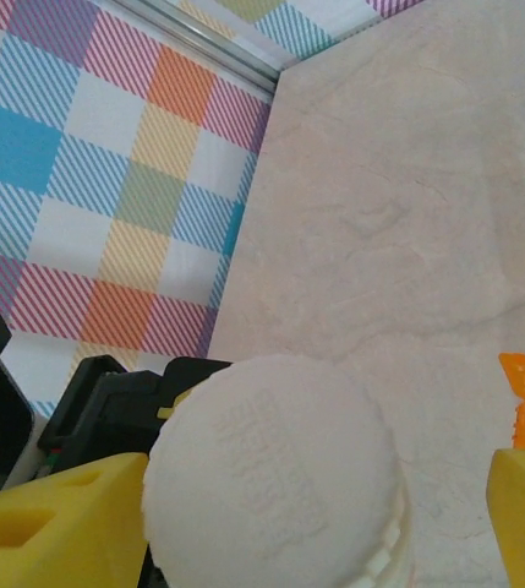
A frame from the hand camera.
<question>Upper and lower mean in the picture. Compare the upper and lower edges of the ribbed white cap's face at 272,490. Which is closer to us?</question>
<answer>lower</answer>
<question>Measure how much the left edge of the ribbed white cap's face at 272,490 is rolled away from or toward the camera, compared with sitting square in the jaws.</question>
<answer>away by 3 degrees</answer>
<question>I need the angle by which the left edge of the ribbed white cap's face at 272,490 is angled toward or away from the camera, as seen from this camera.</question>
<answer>away by 8 degrees</answer>
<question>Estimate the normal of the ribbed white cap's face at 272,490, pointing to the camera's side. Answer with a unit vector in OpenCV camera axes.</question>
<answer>x=-0.16, y=-0.57, z=-0.81</answer>
